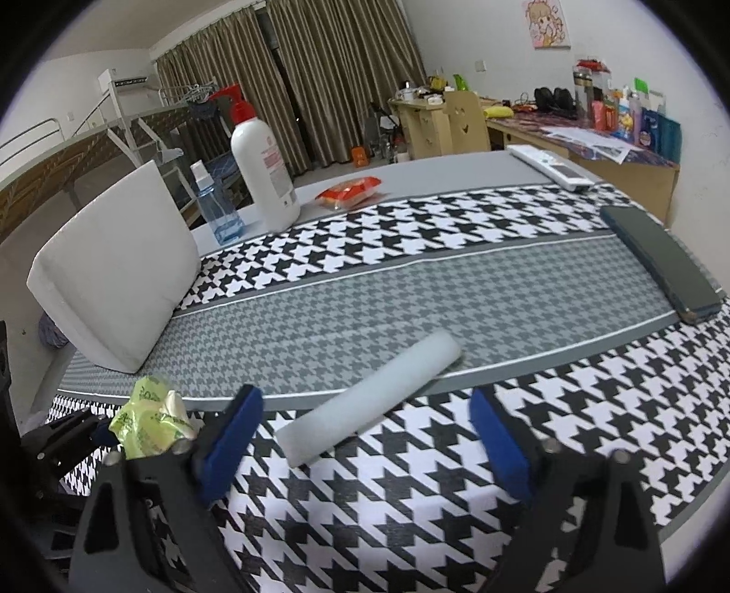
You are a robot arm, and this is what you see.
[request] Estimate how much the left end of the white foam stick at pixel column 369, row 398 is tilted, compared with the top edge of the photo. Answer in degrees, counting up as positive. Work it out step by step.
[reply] Ends: left column 281, row 453; right column 453, row 337
Result: -34
